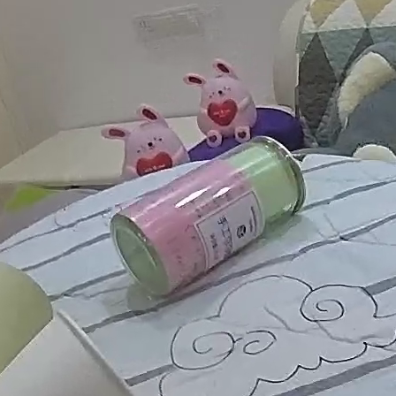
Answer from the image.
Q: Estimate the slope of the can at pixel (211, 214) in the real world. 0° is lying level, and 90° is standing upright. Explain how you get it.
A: Ends: right (298, 162); left (126, 269)
Axis, left to right (right, down, forward): [0.77, -0.46, 0.44]
Up: [-0.26, -0.88, -0.39]
Result: 2°
